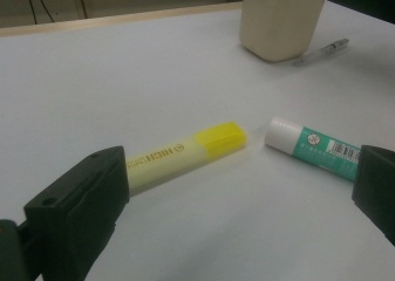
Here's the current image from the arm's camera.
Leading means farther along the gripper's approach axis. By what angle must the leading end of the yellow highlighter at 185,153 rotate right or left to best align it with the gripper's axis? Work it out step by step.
Ends: right 243,130; left 123,178
Axis, left to right (right, down, forward): (0.87, -0.33, 0.37)
Fingers: (0.07, -0.30, 0.95)
Result: turn it left by 59°

